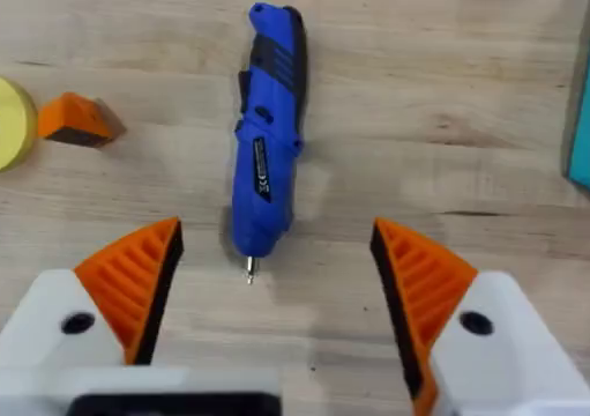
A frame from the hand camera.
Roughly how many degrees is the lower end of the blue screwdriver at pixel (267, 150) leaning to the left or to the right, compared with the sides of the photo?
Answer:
8° to the left.
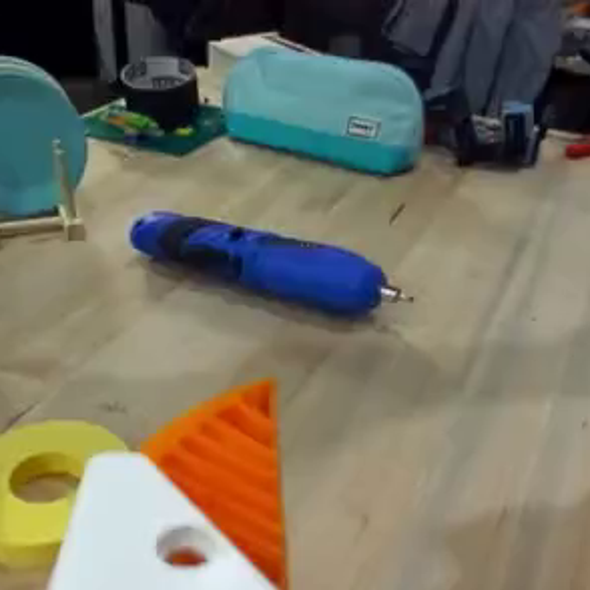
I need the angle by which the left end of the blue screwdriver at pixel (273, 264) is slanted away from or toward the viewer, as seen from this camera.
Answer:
25° away from the viewer.
